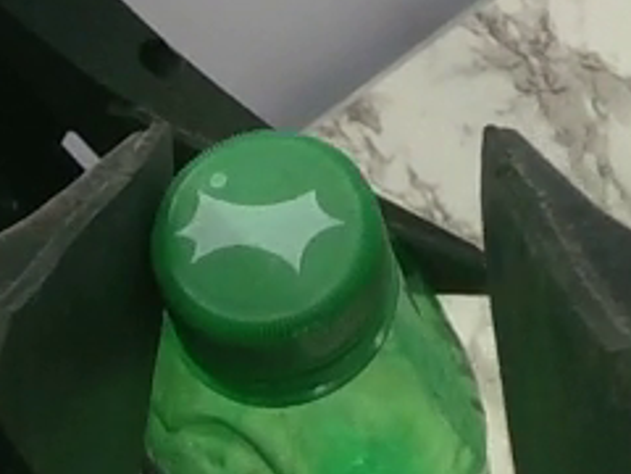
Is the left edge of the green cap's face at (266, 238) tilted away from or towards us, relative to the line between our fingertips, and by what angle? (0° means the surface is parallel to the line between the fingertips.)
Away by 3°.
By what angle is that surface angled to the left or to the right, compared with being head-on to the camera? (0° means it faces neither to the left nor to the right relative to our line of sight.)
Left by 10°.
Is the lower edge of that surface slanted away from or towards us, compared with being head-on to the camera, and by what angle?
Towards by 26°.
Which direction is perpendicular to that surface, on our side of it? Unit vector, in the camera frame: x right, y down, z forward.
(-0.11, -0.43, -0.89)
